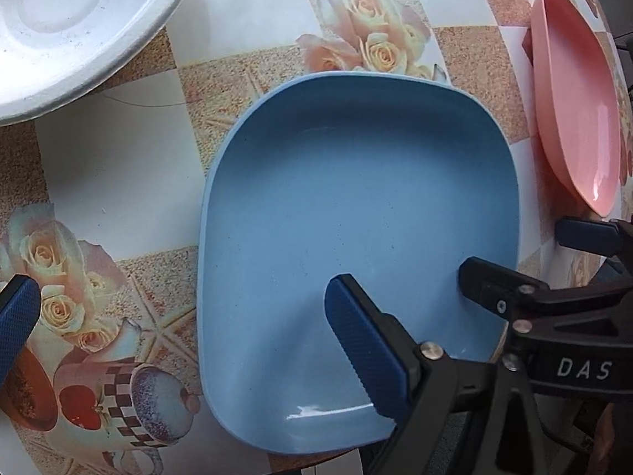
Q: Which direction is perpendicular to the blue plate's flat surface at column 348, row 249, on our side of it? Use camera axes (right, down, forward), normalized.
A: (0.34, 0.14, -0.93)
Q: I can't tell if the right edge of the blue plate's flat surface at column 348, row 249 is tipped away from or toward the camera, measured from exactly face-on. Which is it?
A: Away
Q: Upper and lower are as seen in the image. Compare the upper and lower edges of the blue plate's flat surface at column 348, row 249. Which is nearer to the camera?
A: Upper
